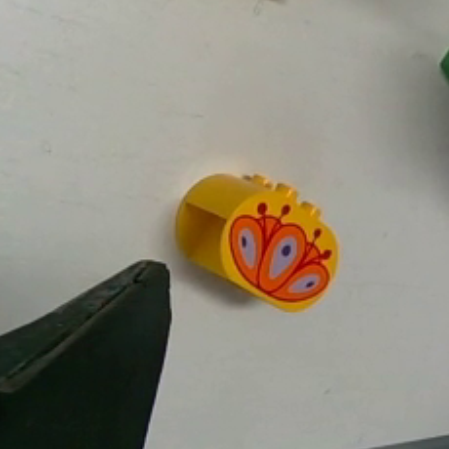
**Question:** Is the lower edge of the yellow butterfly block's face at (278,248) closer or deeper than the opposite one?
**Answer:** deeper

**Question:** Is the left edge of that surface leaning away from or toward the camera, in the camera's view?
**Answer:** toward

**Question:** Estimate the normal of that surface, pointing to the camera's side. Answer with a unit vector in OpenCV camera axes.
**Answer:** [0.56, 0.24, -0.79]

